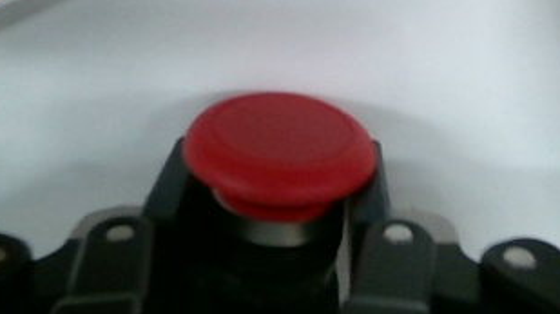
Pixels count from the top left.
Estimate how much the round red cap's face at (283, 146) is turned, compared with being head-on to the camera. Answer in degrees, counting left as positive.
-8

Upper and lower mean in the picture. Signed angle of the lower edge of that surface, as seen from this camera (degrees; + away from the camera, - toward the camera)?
-56

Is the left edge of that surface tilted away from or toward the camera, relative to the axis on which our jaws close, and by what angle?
7° toward

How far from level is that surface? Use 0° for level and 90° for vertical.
81°

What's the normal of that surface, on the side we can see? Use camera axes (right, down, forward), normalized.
[0.08, -0.82, -0.57]

